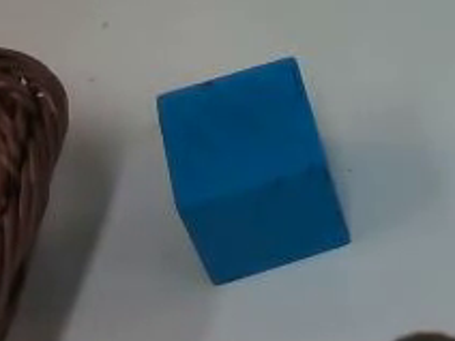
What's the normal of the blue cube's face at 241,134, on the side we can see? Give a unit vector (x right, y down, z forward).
x=-0.23, y=-0.59, z=-0.78
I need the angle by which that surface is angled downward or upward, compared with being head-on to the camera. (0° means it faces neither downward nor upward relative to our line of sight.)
Up by 39 degrees.
